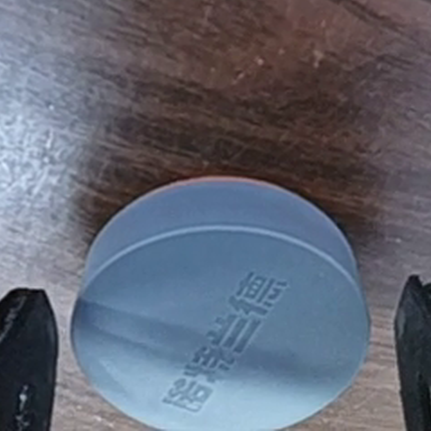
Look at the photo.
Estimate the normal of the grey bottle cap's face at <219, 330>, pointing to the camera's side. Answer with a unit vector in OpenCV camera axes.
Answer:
[-0.02, 0.44, -0.90]
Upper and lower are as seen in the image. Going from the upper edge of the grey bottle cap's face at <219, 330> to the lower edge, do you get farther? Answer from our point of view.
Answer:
yes
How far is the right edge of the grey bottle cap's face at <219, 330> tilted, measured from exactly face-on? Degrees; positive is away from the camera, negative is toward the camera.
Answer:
-1
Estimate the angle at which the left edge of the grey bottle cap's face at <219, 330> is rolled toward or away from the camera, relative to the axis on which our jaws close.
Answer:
0 degrees
